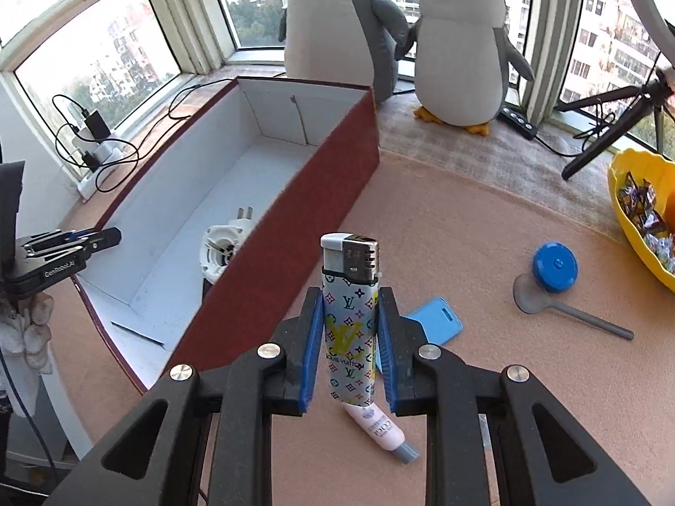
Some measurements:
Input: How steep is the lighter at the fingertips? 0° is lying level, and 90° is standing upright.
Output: 38°
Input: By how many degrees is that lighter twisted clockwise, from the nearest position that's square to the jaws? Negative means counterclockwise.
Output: 1
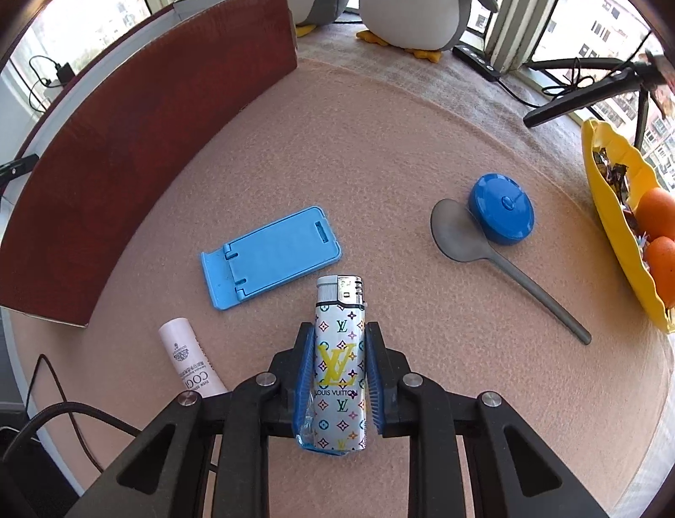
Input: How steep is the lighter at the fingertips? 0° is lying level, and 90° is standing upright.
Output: 3°
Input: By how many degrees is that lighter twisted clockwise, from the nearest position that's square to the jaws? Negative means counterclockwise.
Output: 0
